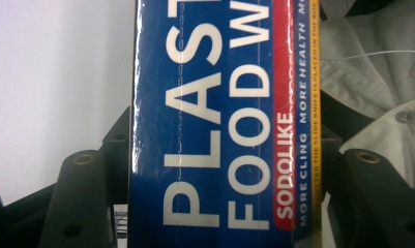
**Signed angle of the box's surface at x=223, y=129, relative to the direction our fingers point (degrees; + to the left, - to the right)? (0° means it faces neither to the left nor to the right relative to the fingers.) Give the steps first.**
Normal (right, down, forward): x=-0.03, y=-0.09, z=-1.00
Fingers: x=-0.05, y=-0.30, z=0.95
Result: 5

